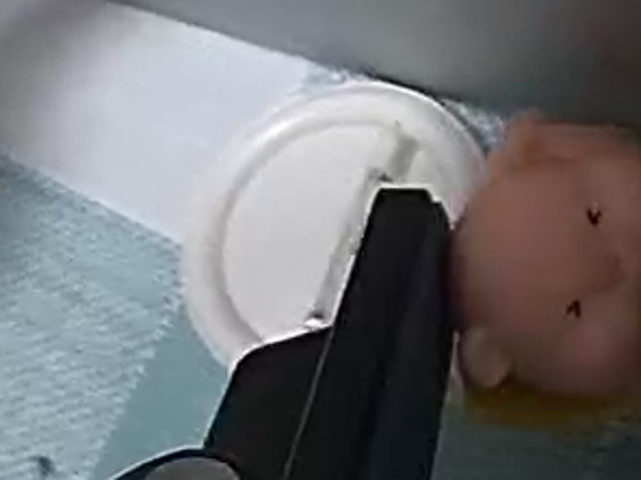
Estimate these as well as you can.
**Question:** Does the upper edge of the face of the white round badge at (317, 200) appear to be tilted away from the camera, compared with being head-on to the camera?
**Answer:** Yes

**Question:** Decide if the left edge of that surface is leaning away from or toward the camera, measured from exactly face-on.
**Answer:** Away from the camera

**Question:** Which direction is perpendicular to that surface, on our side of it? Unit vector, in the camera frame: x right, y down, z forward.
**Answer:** (-0.45, -0.36, -0.82)

